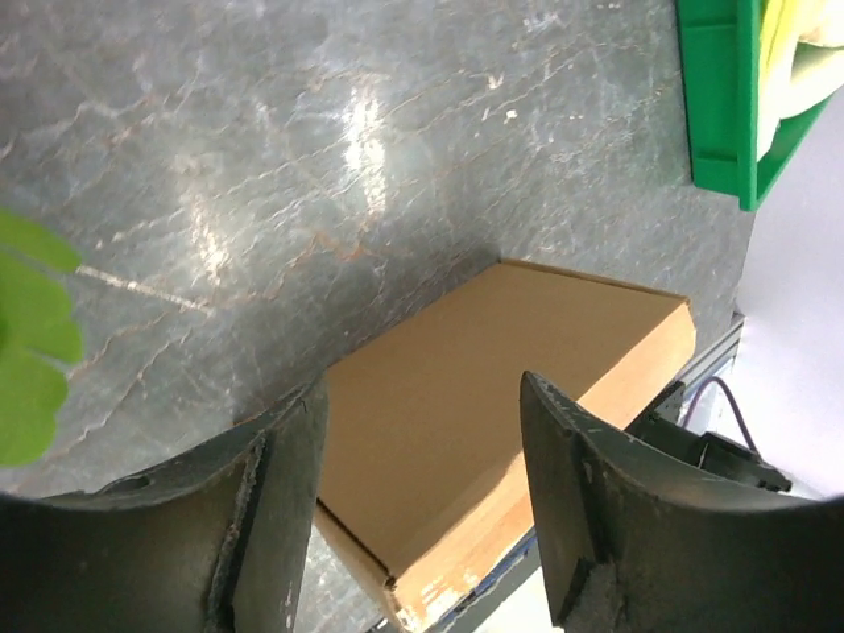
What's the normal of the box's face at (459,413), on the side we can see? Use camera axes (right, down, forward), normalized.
(-0.25, -0.85, -0.47)

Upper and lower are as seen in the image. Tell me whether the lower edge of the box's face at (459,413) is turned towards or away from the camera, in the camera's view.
towards

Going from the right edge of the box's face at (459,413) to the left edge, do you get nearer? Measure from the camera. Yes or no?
no

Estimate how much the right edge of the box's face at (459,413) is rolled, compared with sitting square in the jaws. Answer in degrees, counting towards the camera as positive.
14

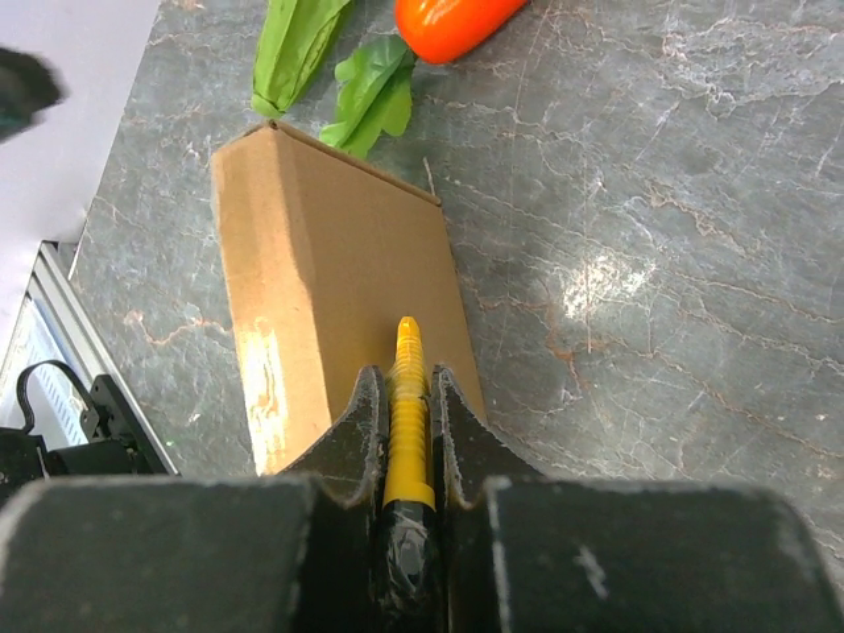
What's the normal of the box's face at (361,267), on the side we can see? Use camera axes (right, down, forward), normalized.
(0.86, -0.25, -0.45)

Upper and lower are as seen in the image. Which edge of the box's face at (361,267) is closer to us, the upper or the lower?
lower

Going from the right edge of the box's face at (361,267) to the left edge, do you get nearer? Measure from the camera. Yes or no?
yes

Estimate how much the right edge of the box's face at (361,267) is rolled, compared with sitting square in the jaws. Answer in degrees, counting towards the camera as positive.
-59

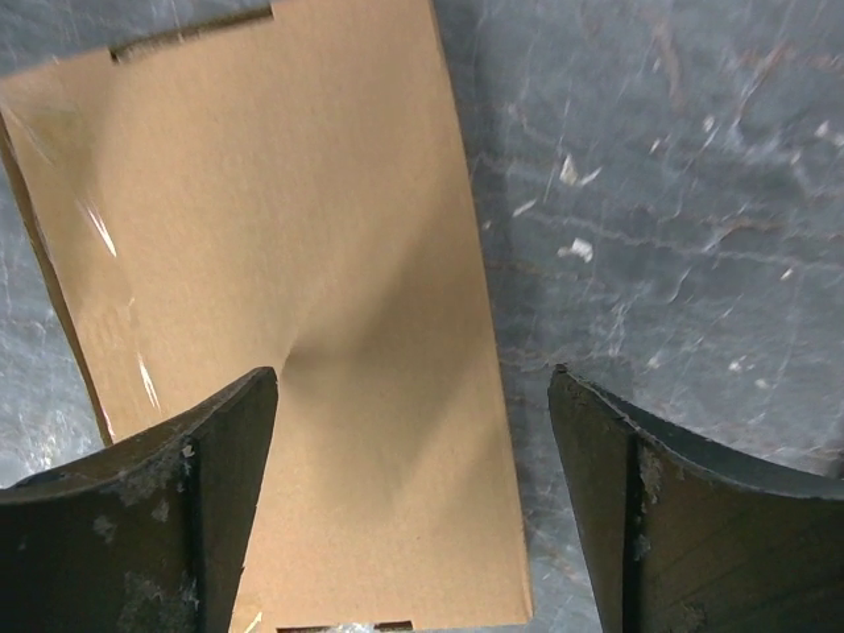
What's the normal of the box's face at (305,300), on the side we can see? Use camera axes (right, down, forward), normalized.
(-0.12, 0.25, -0.96)

